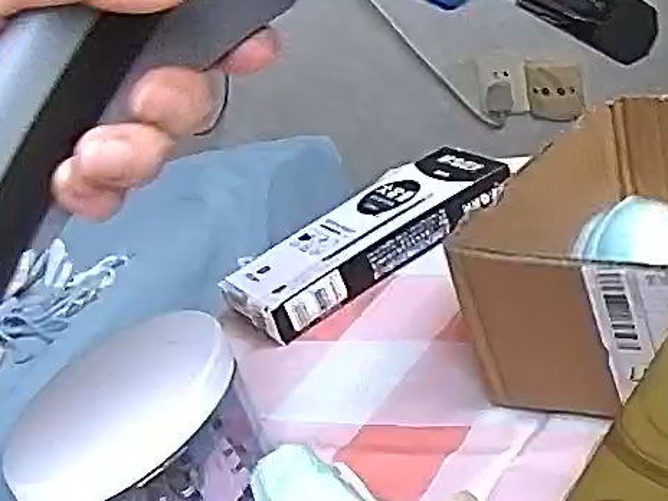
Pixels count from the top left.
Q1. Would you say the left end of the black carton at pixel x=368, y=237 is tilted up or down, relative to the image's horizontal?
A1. down

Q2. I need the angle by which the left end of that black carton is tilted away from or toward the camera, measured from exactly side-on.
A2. 23 deg toward the camera

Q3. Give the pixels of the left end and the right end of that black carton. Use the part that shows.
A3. x=238, y=328 and x=504, y=154

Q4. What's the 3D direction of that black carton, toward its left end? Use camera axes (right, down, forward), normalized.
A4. x=-0.80, y=0.48, z=-0.35

